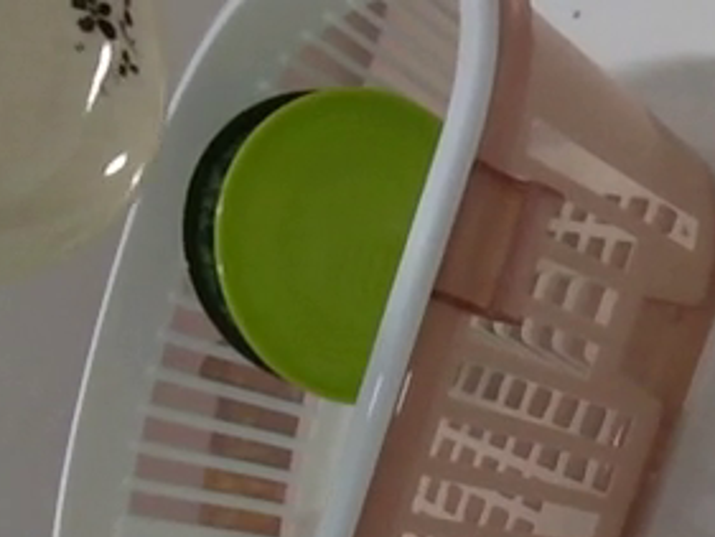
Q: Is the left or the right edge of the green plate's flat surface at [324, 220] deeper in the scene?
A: Right
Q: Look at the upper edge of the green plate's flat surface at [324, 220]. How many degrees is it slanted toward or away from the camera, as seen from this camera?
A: 4 degrees toward
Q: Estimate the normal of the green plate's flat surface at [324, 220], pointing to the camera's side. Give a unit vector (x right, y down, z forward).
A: x=0.40, y=0.09, z=-0.91
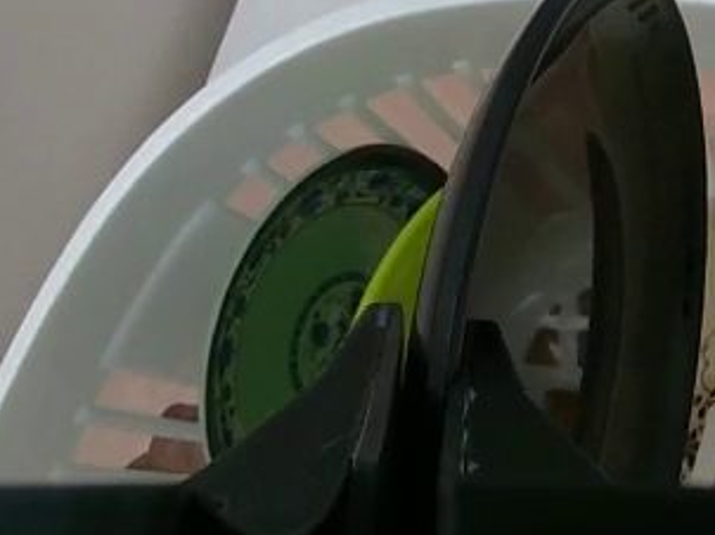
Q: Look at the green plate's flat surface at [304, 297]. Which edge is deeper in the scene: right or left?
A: Right
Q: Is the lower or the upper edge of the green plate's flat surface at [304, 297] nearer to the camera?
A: Upper
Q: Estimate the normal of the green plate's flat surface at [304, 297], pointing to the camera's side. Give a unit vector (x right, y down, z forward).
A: x=0.75, y=0.24, z=-0.61
